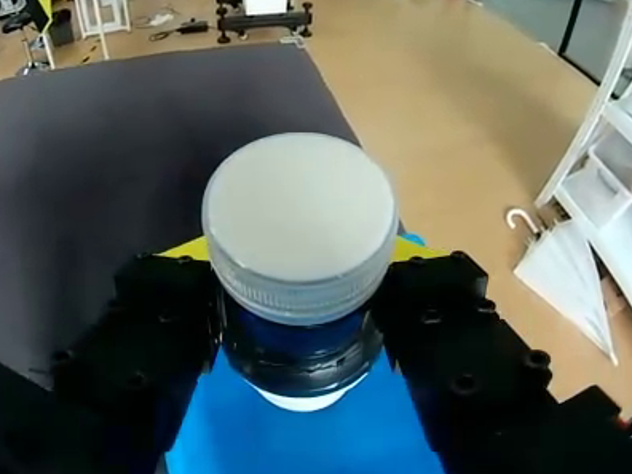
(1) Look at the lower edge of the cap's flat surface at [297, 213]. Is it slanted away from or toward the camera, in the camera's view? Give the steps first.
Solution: Normal (right, down, forward): [0.01, -0.48, -0.88]
Result: toward
